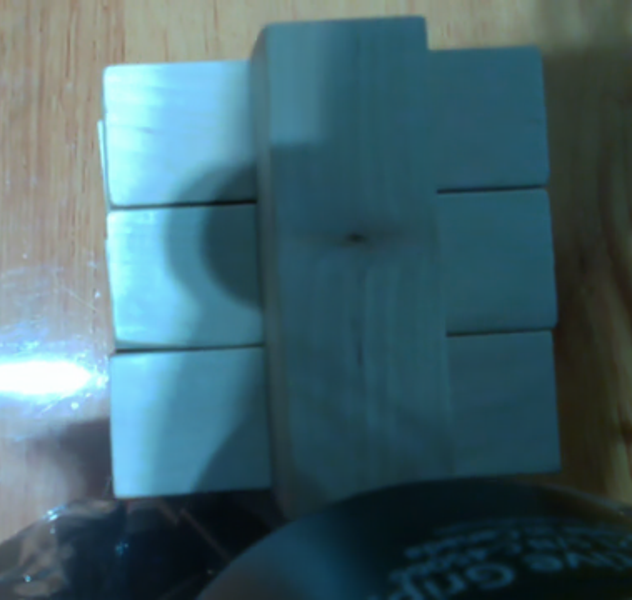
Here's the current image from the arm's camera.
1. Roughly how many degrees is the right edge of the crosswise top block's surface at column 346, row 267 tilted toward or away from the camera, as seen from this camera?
away from the camera by 15°
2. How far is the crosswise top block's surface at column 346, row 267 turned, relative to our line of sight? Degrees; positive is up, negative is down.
3
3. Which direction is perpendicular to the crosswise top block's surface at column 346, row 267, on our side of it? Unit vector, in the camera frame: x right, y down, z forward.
[0.23, -0.01, -0.97]
